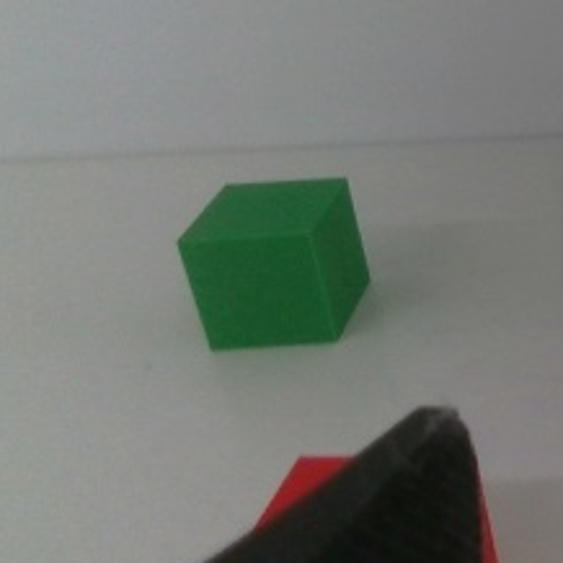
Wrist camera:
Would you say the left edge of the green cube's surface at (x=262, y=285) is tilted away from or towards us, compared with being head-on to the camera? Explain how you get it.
Normal (right, down, forward): [-0.26, 0.48, -0.84]
Result: away

